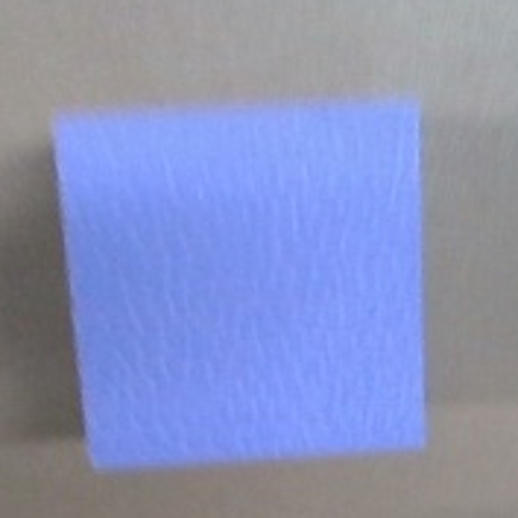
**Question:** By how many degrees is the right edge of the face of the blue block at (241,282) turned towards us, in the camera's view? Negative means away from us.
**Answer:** 1

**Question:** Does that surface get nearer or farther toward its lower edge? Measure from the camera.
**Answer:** farther

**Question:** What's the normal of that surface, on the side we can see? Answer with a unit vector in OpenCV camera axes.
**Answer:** [0.00, 0.13, -0.99]

